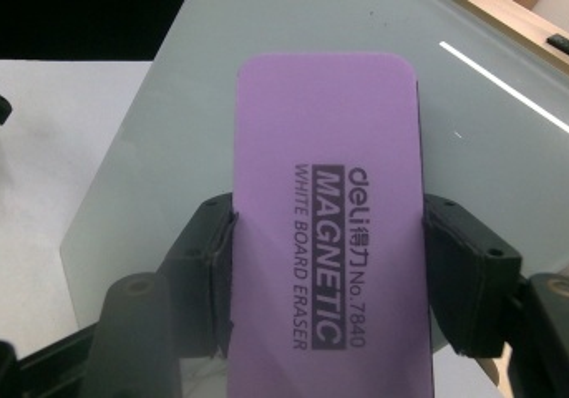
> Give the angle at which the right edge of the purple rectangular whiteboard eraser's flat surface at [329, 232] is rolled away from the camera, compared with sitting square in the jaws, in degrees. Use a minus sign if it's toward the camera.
-4
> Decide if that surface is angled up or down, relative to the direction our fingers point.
Up
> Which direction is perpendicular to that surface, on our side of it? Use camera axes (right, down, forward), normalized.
(-0.09, -0.12, -0.99)
